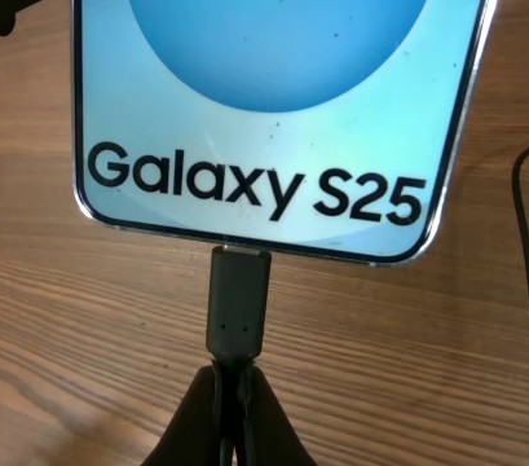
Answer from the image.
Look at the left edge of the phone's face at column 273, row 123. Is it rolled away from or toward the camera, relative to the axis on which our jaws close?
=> away
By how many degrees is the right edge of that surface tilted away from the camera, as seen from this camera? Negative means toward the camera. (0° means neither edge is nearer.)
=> -7
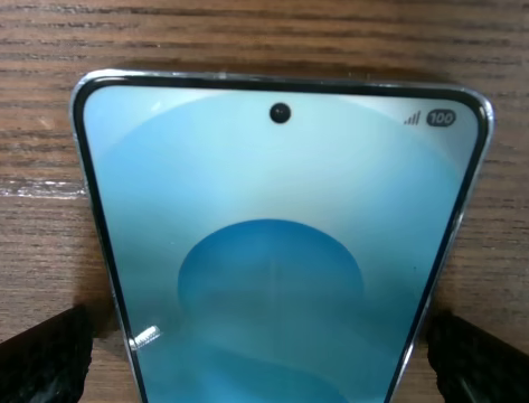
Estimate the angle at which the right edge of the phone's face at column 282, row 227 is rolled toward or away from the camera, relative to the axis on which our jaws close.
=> away by 1 degree
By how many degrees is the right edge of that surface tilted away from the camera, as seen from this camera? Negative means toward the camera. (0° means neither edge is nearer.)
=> 3
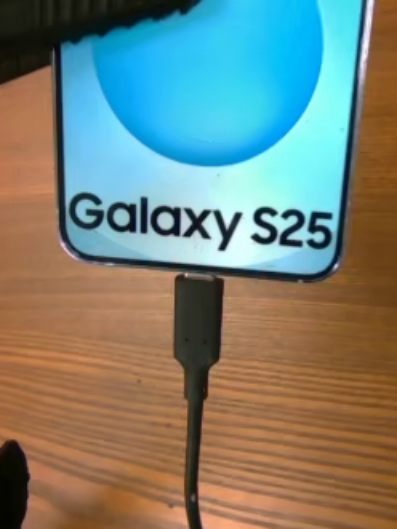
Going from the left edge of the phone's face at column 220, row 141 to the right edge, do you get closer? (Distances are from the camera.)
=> yes
